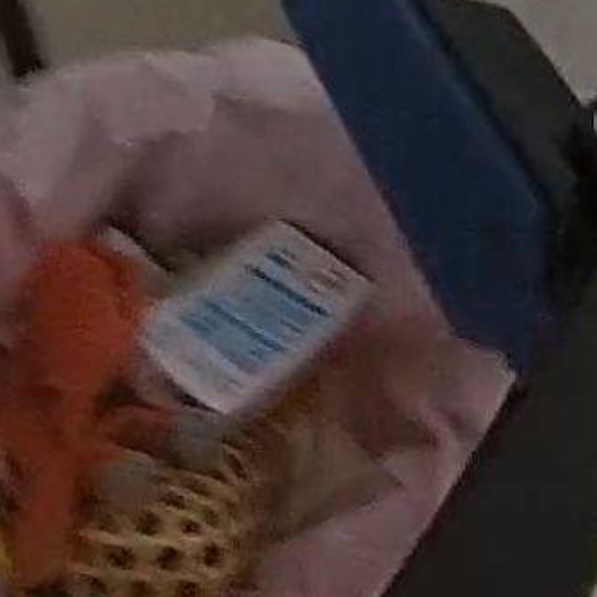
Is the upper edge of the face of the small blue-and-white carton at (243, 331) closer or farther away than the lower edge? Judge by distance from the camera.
farther away

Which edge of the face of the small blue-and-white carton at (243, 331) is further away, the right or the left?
right

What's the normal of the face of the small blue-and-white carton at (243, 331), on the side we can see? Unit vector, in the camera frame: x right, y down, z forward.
[0.23, -0.55, -0.80]

